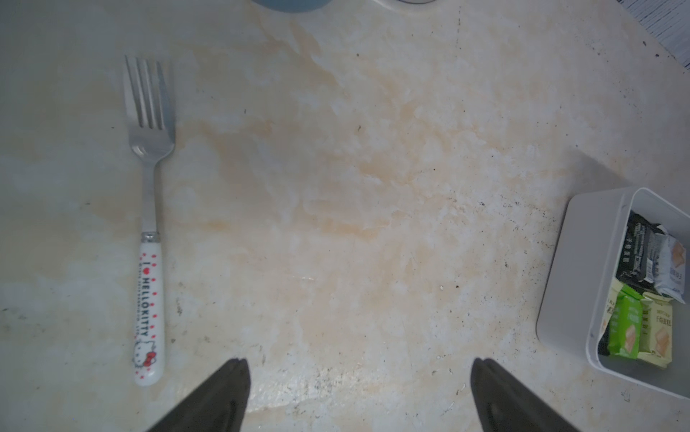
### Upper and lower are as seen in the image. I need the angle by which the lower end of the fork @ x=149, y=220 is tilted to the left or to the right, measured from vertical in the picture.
0°.

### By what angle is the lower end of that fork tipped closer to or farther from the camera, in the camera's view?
4° closer.

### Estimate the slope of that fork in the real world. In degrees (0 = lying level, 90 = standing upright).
3°.

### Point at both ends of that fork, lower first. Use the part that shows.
x=150, y=386 and x=150, y=54

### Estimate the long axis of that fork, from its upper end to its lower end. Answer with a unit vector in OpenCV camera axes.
[0.03, 1.00, -0.06]

